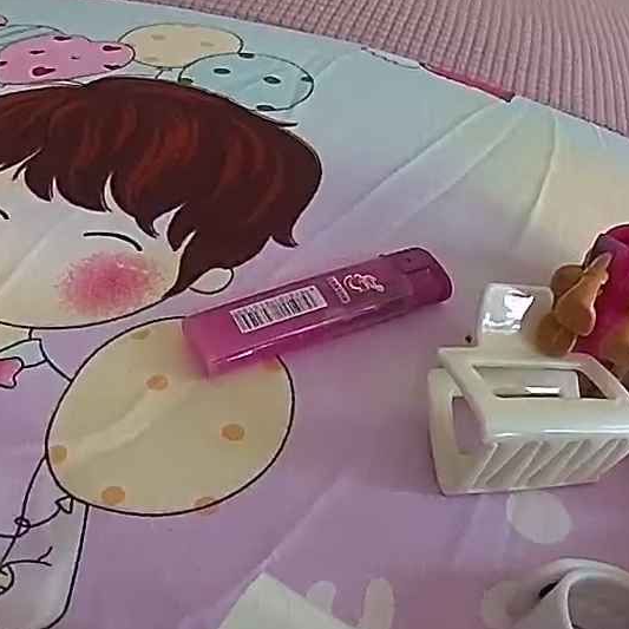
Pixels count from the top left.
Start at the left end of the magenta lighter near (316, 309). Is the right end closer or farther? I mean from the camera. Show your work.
Ends: right (446, 267); left (187, 354)
Axis, left to right (right, down, forward): (0.86, -0.30, 0.42)
Result: farther
